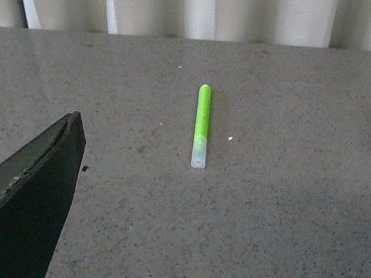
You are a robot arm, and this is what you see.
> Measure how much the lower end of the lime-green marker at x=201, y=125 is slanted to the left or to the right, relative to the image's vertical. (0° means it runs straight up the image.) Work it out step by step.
Ends: lower x=197, y=167; upper x=205, y=85
Result: To the left by 5°
